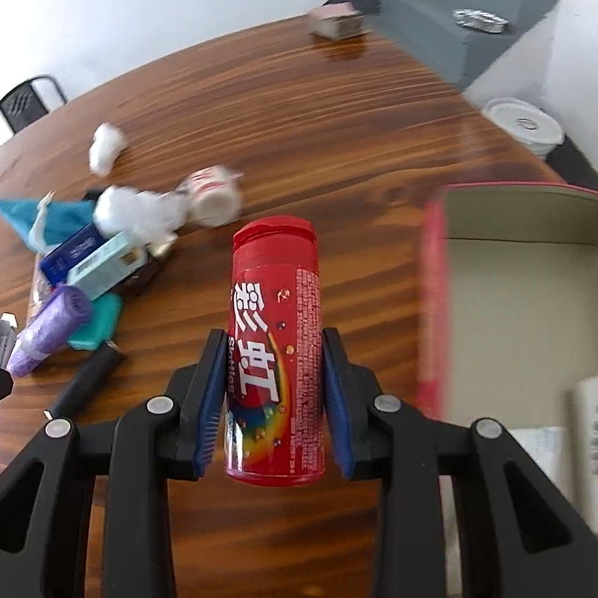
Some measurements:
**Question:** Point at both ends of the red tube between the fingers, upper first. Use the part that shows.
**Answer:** column 277, row 215 and column 272, row 485

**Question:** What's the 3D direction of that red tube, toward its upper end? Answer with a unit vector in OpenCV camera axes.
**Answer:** (-0.01, -0.95, 0.30)

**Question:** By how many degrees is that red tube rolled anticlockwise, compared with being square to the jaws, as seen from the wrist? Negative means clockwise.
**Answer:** -1

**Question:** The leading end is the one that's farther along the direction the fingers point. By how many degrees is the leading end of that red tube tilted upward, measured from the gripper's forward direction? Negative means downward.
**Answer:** 50

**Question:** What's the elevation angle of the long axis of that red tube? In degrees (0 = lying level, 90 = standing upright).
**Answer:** 11°

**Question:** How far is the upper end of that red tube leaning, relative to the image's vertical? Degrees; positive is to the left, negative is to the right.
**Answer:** -1

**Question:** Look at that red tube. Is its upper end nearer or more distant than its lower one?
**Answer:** more distant

